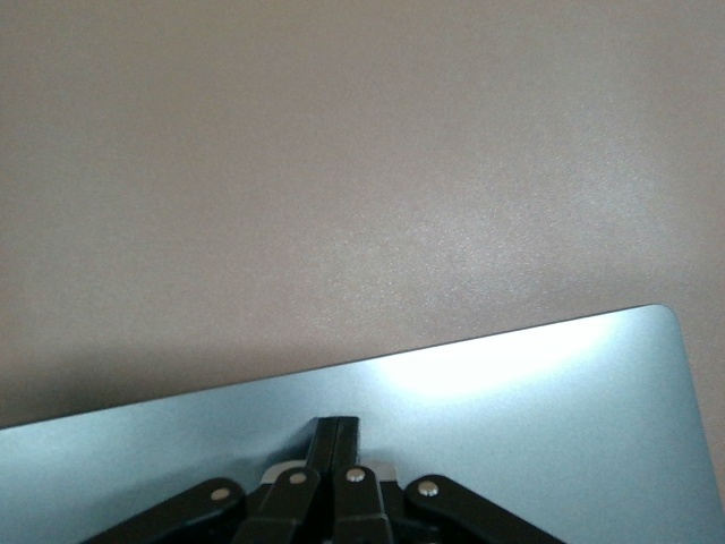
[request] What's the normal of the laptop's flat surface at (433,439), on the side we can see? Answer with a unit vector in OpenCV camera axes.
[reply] x=0.12, y=-0.15, z=-0.98
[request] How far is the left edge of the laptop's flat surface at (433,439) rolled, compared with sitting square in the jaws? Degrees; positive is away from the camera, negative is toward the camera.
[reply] -8
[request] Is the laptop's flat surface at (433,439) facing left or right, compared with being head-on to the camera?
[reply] Right.
